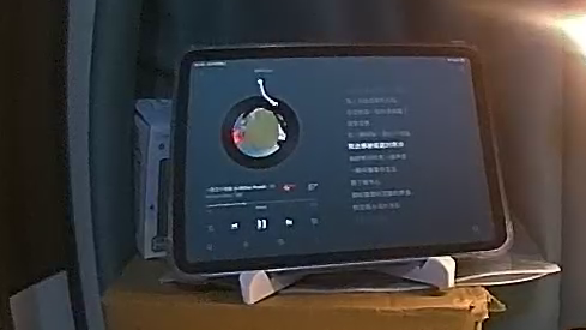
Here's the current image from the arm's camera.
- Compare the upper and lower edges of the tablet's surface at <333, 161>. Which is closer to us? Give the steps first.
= Normal (right, down, forward): [0.00, -0.42, -0.91]
Result: lower
